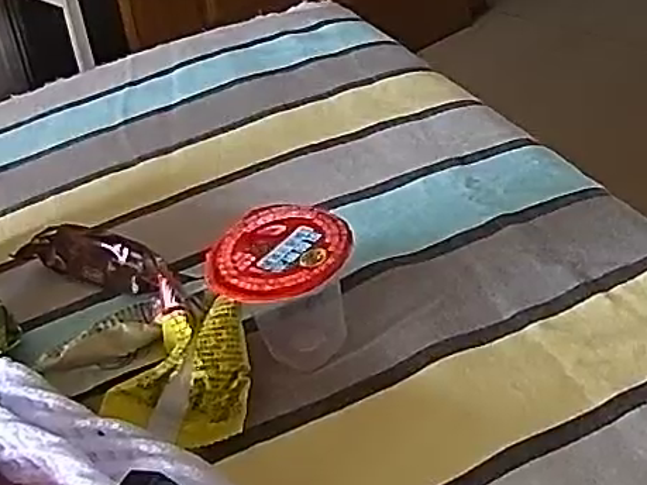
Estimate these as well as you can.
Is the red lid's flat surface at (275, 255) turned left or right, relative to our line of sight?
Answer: left
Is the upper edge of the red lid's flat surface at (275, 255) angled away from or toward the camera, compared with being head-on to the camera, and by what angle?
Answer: 54 degrees away
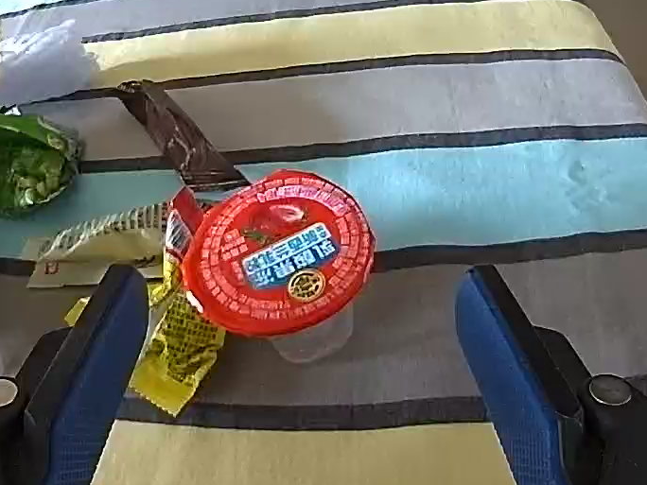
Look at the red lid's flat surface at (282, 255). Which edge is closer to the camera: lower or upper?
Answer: lower
